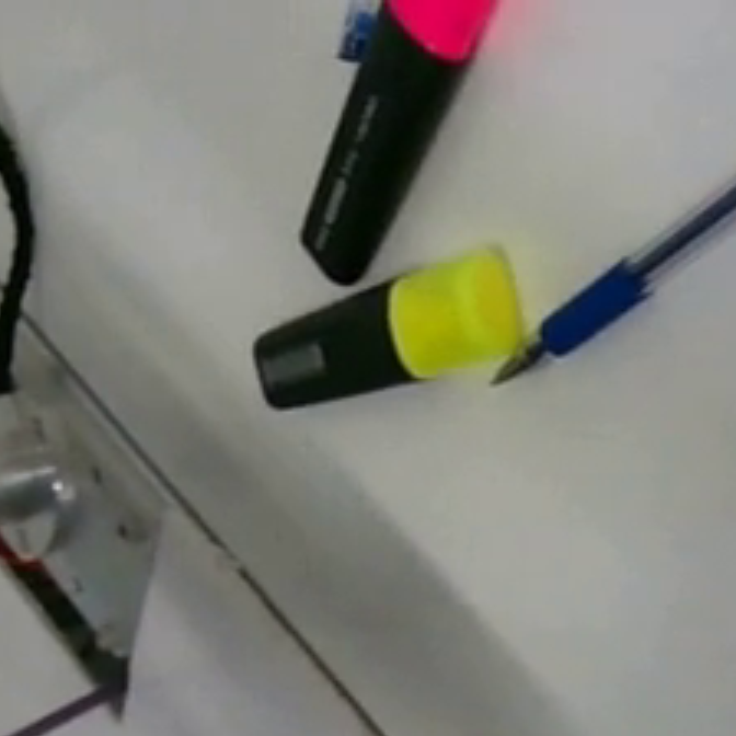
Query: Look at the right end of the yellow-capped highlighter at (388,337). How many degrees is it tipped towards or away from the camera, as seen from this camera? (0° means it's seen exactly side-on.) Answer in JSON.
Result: {"direction": "towards", "degrees": 50}
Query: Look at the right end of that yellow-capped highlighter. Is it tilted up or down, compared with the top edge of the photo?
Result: Up
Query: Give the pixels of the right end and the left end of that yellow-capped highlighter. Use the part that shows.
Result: (518,293) and (261,380)
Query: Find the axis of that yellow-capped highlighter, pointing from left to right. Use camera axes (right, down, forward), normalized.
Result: (0.61, -0.19, -0.77)
